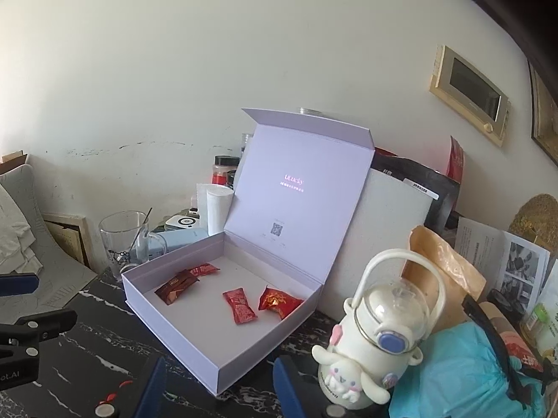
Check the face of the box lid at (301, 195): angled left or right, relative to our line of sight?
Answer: left
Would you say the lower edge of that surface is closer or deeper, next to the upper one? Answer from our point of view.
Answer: closer
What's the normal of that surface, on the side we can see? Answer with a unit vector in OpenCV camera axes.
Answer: (-0.49, -0.12, -0.86)
